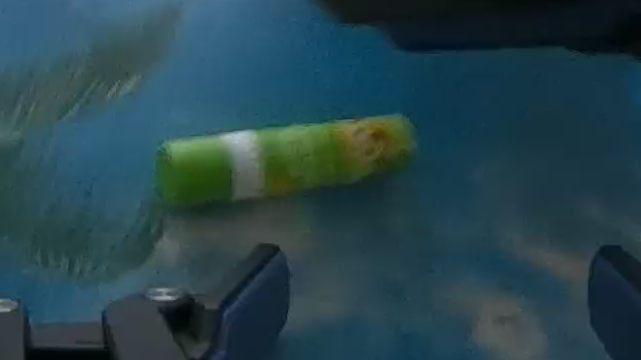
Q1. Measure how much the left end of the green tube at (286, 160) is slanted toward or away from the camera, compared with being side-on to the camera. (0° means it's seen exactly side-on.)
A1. toward by 27°

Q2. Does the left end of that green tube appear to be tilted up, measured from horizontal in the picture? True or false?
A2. false

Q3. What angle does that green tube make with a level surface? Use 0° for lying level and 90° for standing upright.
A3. 1°

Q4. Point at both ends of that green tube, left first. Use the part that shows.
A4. (157, 178) and (415, 141)

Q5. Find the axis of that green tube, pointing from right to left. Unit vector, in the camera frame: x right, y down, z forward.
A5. [-0.86, 0.15, -0.48]

